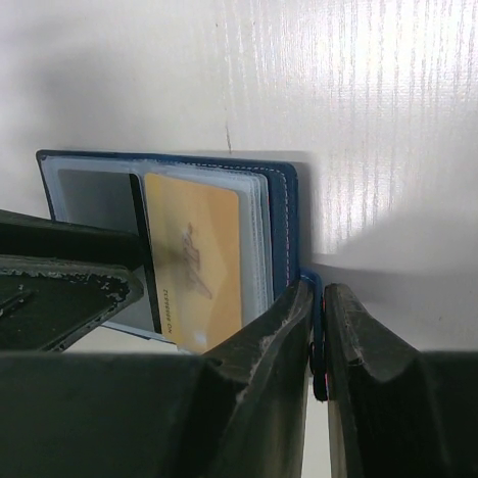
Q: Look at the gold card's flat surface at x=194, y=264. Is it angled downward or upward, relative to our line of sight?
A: down
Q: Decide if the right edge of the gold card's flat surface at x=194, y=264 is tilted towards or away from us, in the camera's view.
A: towards
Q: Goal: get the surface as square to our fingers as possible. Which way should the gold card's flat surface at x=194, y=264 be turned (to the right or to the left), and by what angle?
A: turn it right by 32 degrees
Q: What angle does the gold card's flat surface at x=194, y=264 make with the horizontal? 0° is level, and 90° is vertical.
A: 3 degrees
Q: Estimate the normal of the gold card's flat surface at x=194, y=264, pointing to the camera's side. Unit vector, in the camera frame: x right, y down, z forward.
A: [-0.64, 0.30, -0.71]
